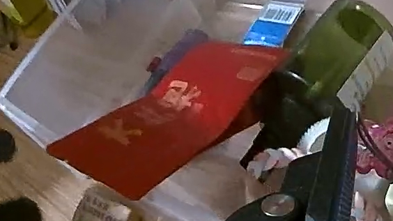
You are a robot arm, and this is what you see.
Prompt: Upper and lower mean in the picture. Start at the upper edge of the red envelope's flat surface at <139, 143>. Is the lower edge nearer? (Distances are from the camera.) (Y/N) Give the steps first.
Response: Normal (right, down, forward): [-0.07, -0.90, -0.42]
Result: Y

